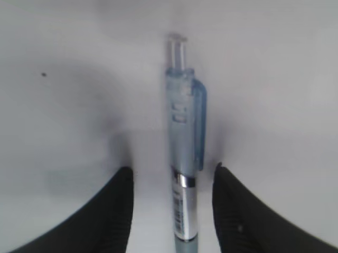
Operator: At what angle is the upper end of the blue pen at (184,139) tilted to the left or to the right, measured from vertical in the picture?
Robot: 1 deg left
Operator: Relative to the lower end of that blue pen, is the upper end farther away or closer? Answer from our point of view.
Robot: closer
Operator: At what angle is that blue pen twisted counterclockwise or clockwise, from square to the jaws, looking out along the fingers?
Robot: 2 deg CCW
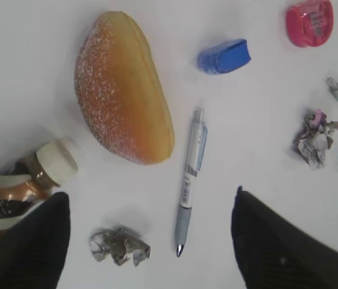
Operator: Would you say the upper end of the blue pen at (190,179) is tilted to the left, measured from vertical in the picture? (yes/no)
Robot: no
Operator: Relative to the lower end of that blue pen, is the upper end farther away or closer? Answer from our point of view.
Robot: closer
